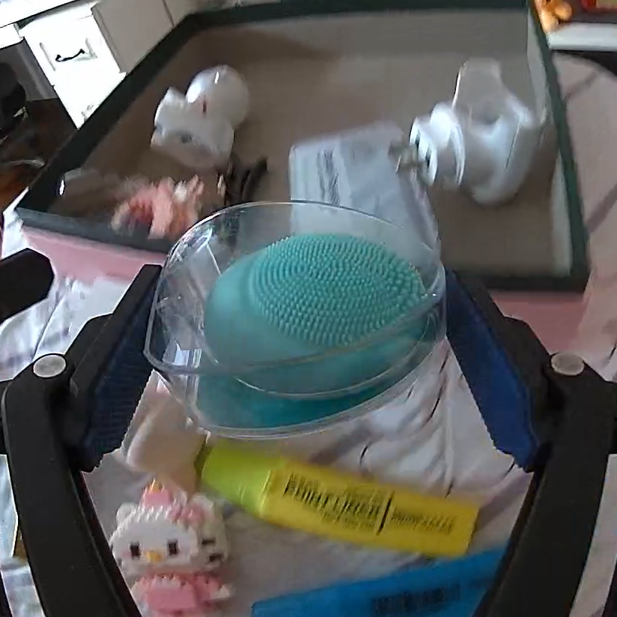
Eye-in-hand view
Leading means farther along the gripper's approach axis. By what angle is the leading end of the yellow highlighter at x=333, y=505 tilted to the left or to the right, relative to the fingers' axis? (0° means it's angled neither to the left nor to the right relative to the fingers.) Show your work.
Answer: Ends: left x=197, y=459; right x=475, y=531
Axis, right to left (right, down, forward): [-0.92, -0.18, 0.35]
Fingers: [-0.01, -0.55, 0.83]
Result: 67° to the left
